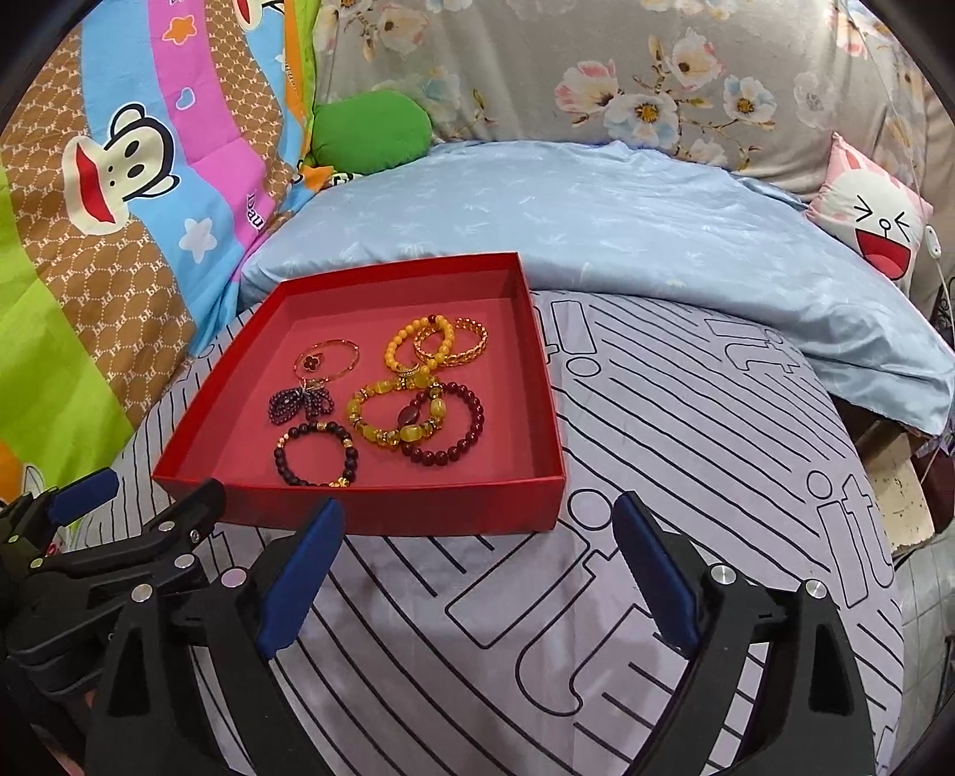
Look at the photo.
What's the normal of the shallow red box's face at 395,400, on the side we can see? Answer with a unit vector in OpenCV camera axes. [-0.08, -0.73, -0.68]
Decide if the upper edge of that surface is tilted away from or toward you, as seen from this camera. Away from me.
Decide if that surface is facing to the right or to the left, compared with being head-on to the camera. To the left.
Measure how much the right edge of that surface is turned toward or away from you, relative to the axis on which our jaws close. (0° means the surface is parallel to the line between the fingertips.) Toward me by 5 degrees.
